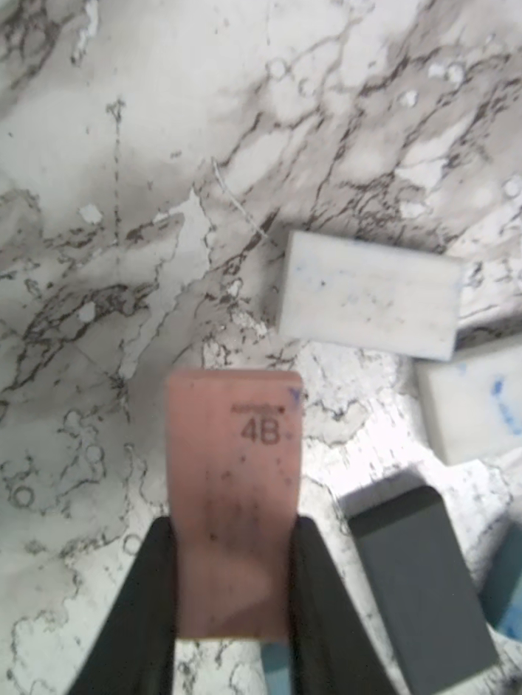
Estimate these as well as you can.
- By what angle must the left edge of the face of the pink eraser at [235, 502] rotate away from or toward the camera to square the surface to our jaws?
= turn it away from the camera by 1 deg
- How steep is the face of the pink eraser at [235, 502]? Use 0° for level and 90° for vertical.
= 4 deg
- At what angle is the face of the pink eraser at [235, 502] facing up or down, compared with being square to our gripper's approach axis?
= up by 26 deg
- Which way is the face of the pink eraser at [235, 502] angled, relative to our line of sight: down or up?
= down
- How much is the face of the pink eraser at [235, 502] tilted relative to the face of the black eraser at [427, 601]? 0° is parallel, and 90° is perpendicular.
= 3 deg
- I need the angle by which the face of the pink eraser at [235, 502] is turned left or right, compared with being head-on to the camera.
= right by 3 deg
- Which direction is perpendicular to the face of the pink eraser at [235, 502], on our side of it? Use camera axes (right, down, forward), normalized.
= [0.10, 0.18, -0.98]
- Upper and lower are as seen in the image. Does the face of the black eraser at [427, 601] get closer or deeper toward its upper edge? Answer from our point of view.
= closer
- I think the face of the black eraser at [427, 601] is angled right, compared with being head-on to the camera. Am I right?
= yes
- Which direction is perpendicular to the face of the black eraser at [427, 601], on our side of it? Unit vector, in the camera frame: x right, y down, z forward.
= [0.12, 0.23, -0.97]
